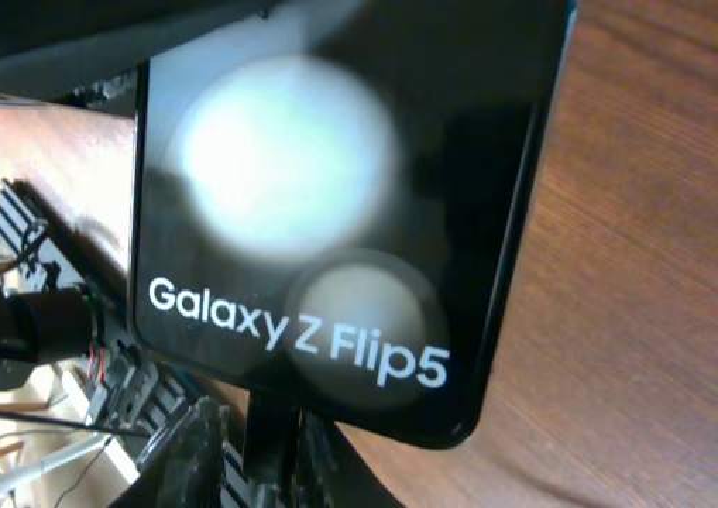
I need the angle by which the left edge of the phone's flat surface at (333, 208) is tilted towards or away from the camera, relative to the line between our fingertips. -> away by 23°
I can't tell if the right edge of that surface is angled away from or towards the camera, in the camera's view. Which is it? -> towards
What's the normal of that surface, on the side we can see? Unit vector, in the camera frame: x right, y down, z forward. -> [-0.20, 0.15, -0.97]
